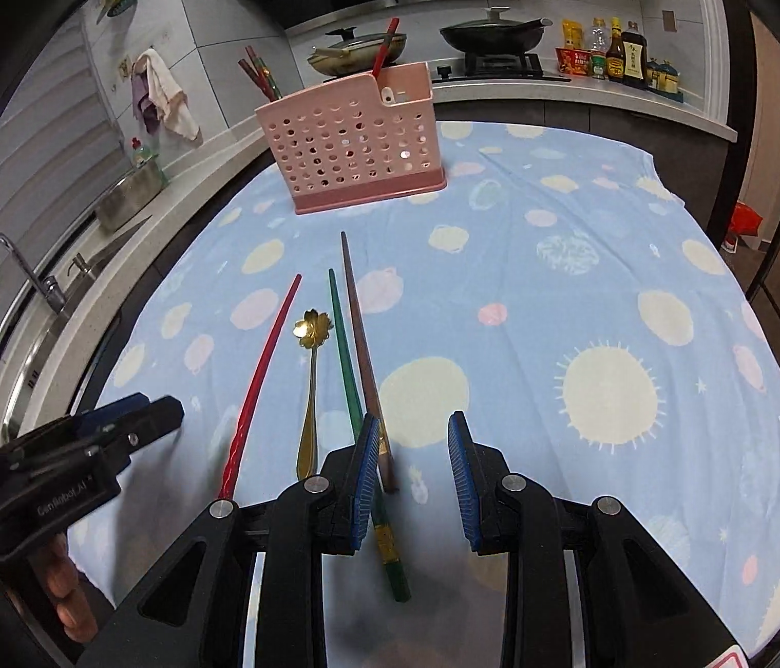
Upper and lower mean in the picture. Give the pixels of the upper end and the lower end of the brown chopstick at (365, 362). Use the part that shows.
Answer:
(342, 231) and (394, 492)
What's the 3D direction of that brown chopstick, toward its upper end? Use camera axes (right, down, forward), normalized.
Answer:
[-0.20, -0.72, 0.67]
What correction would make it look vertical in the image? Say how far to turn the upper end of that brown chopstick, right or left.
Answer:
turn it right by 11°
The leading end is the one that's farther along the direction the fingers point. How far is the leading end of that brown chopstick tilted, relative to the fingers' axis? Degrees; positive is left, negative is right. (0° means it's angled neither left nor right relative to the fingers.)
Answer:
17
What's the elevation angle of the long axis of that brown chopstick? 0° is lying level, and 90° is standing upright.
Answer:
1°
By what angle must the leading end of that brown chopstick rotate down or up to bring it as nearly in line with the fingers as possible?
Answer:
turn it down by 35°
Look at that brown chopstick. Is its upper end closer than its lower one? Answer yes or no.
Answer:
no
